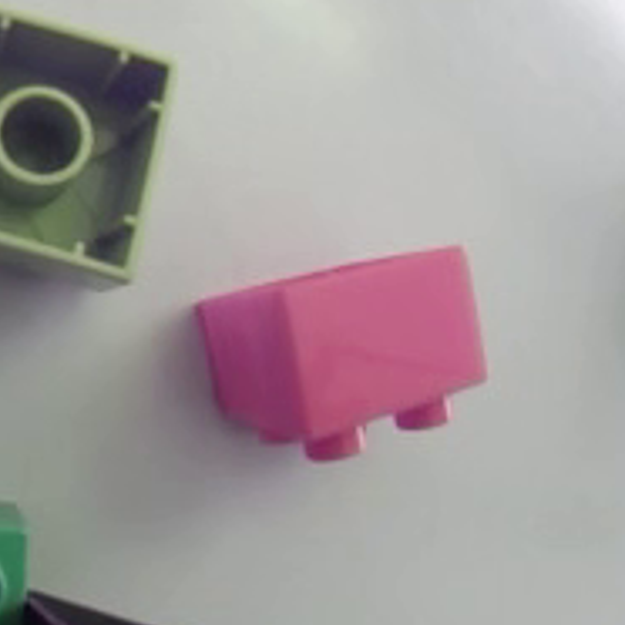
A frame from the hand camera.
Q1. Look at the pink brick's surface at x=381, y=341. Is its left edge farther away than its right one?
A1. Nope

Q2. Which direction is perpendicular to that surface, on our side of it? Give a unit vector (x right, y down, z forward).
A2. x=0.44, y=-0.04, z=-0.90

